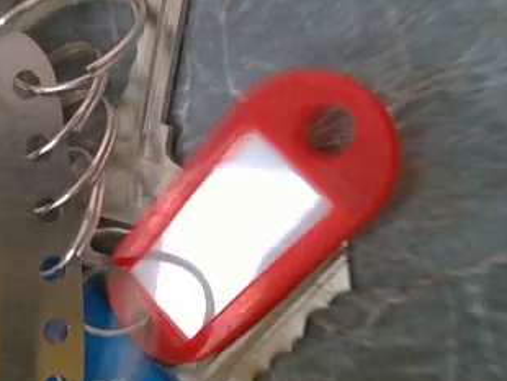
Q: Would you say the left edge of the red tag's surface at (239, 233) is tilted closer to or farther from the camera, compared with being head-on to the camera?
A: Farther from the camera.
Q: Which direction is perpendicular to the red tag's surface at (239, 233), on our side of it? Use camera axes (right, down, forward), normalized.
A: (-0.37, 0.02, -0.93)
